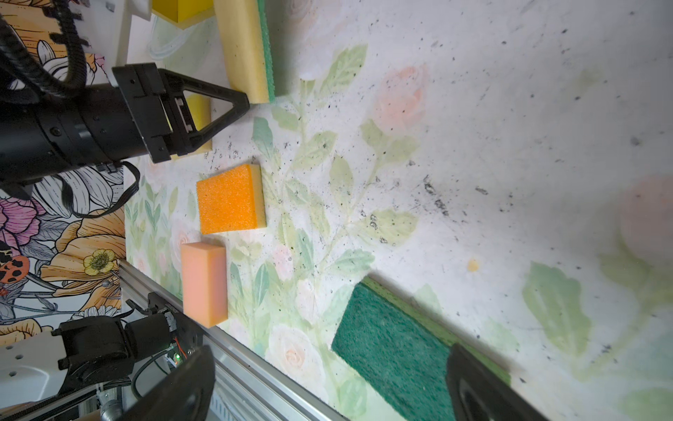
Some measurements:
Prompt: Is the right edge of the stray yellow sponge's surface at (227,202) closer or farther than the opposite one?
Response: closer

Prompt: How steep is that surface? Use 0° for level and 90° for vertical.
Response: 0 degrees

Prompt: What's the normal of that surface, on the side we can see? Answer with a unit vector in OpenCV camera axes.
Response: (-0.54, 0.03, -0.84)

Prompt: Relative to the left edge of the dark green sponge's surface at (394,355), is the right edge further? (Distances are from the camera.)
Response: nope

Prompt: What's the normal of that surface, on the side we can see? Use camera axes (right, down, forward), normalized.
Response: (-0.55, 0.05, -0.83)

